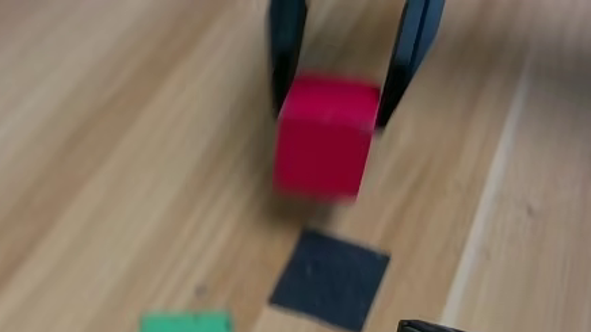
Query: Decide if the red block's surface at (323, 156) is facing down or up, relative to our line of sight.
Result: Down
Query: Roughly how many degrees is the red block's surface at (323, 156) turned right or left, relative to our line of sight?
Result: Left by 11°
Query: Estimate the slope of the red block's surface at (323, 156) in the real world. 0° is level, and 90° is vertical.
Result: 76°
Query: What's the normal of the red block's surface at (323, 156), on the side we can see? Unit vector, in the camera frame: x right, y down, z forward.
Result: [-0.21, 0.46, -0.86]
